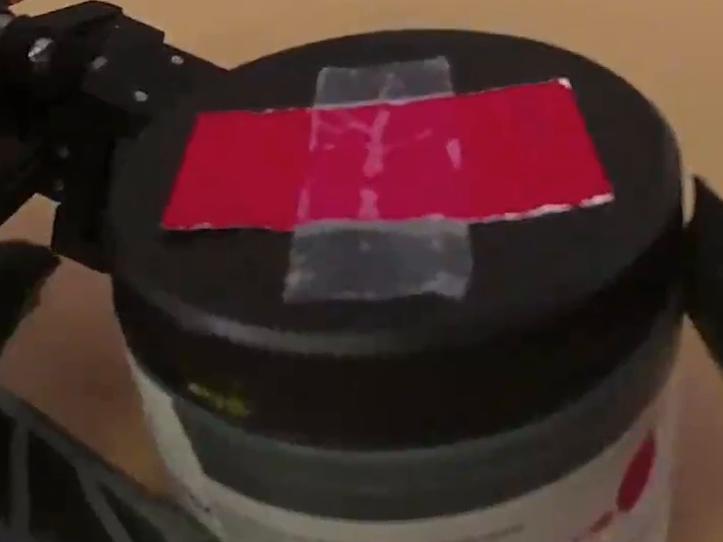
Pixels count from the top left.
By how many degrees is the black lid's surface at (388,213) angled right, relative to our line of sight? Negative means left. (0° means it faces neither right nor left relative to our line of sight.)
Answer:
-7
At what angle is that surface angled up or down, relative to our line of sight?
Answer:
50° up.
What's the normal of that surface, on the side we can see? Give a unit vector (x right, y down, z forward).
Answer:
(-0.09, -0.73, -0.68)
